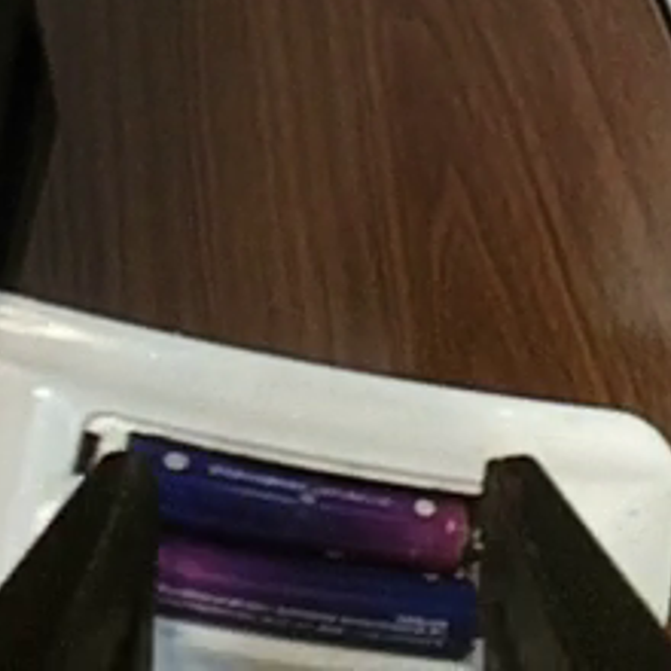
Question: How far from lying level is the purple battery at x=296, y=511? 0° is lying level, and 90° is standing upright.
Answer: 34 deg.

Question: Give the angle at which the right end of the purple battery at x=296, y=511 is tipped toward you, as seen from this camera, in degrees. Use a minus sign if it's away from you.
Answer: -6

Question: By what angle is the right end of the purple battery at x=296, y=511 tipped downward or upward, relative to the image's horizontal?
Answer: 11 deg downward.

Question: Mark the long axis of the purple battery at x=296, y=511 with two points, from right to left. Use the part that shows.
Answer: x=470, y=540 and x=123, y=472

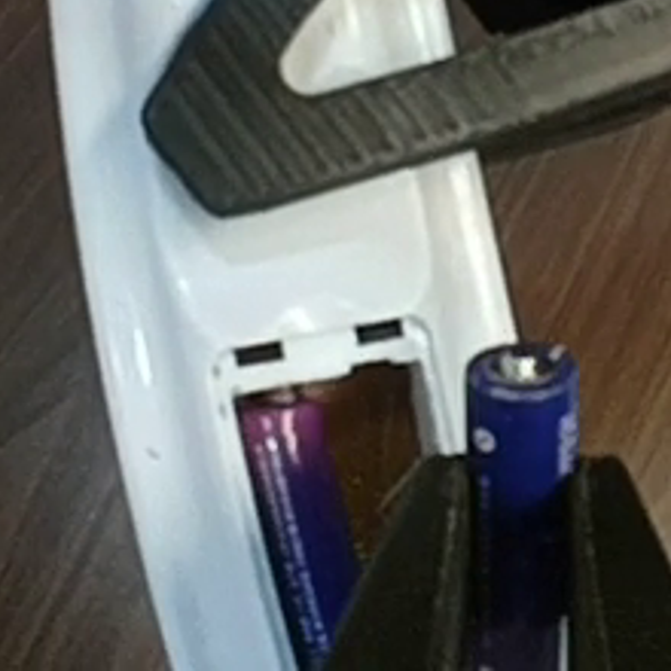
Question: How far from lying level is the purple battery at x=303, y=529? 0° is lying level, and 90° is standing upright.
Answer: 20 deg.

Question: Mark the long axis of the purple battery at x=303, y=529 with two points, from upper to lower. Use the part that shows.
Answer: x=282, y=391 and x=326, y=667

